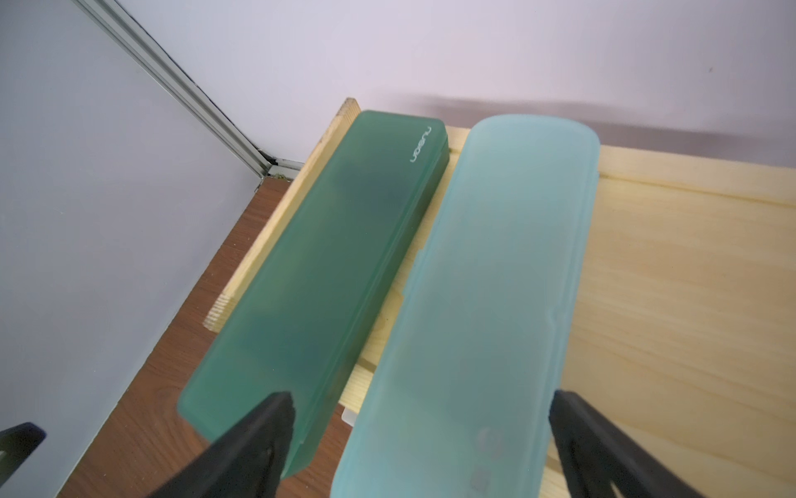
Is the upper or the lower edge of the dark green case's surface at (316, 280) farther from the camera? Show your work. Normal (right, down, forward): x=-0.28, y=-0.46, z=-0.84
Result: upper
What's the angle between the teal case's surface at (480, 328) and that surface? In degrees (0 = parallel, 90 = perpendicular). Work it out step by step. Normal (right, down, forward): x=-0.30, y=-0.47, z=-0.83
Other normal: x=-0.28, y=-0.46, z=-0.84
Result: 1°
